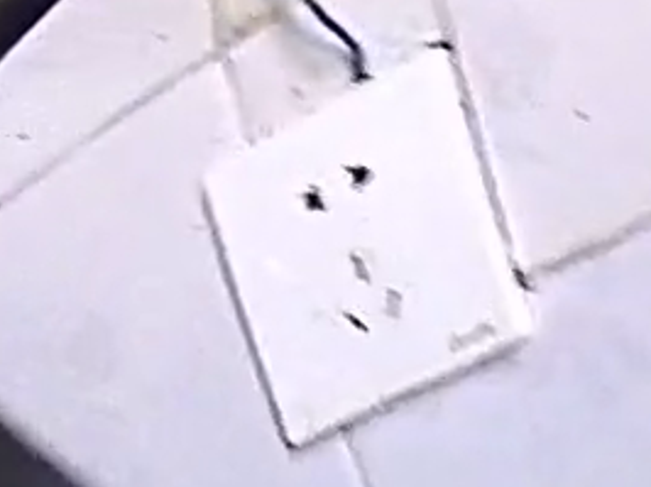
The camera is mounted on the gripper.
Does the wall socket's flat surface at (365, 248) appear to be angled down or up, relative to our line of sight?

down

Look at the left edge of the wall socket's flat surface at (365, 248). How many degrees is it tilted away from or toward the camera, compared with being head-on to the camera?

away from the camera by 31°

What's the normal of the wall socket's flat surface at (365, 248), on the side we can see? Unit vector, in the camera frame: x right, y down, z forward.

x=-0.53, y=0.14, z=-0.84

